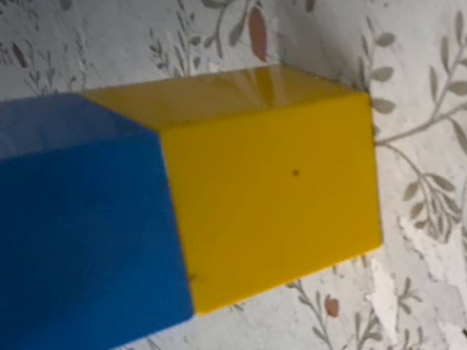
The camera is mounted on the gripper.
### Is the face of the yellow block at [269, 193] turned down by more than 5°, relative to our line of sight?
yes

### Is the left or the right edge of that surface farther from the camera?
the right edge

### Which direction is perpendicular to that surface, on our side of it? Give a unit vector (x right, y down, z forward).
x=0.39, y=0.28, z=-0.88

